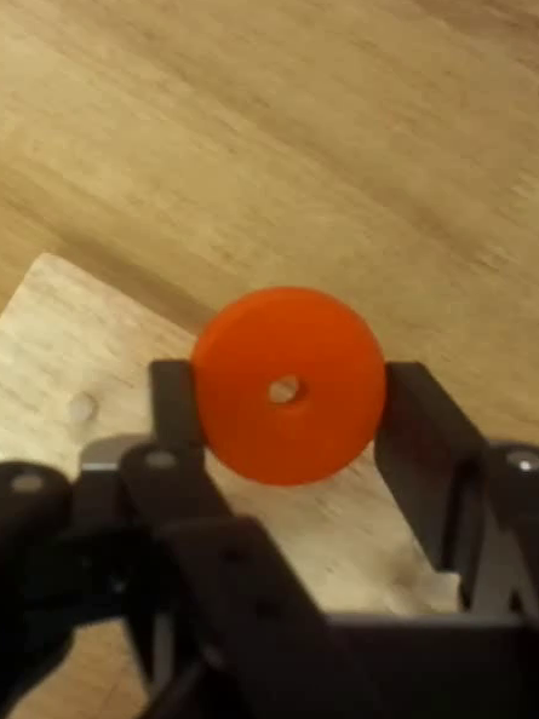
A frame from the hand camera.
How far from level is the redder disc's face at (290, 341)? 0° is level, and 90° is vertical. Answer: 14 degrees.
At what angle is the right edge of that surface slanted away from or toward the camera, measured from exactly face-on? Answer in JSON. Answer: {"direction": "away", "degrees": 9}
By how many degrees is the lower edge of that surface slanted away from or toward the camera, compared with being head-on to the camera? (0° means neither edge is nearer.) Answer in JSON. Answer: {"direction": "away", "degrees": 9}
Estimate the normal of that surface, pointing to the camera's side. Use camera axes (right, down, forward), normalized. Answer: (0.12, 0.18, -0.98)
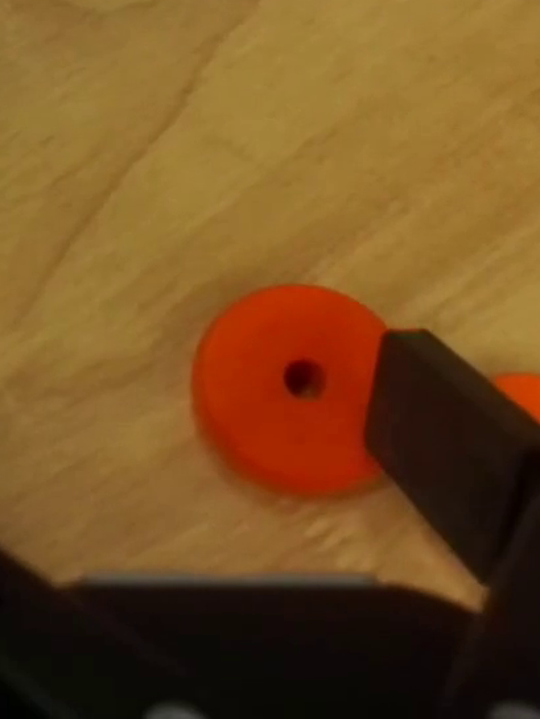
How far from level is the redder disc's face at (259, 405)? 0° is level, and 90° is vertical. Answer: 1 degree.
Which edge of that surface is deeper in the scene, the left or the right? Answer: The right edge.
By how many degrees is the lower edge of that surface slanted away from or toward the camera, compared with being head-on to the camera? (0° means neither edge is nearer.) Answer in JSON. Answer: {"direction": "toward", "degrees": 15}
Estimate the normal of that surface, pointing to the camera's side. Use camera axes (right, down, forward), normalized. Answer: (0.21, -0.30, -0.93)
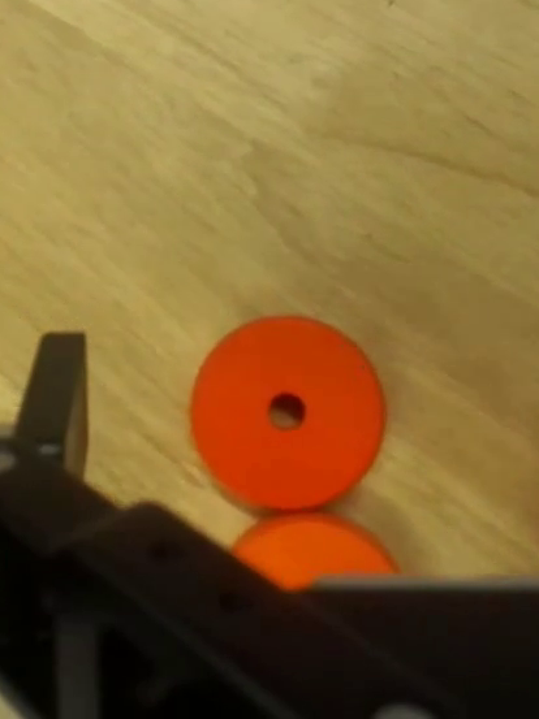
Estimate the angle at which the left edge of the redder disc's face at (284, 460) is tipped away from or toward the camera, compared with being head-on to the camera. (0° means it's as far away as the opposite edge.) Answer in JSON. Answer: {"direction": "none", "degrees": 0}
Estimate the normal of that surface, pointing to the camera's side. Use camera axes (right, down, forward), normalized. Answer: (-0.01, 0.01, -1.00)
